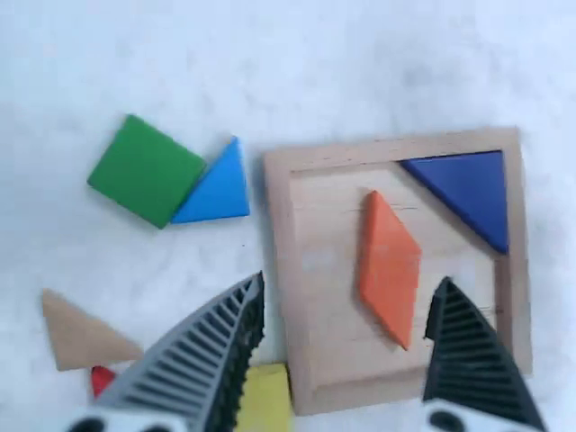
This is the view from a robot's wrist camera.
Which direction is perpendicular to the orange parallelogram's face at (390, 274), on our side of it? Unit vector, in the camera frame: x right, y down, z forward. [0.28, 0.00, -0.96]
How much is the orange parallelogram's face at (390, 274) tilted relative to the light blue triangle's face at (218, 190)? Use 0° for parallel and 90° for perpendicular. 7 degrees
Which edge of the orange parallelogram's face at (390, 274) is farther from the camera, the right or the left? the right edge
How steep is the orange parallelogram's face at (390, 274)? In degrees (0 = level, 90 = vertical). 9 degrees
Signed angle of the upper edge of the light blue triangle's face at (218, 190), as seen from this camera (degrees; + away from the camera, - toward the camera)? 0
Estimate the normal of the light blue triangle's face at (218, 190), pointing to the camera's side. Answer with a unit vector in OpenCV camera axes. [0.17, 0.06, -0.98]
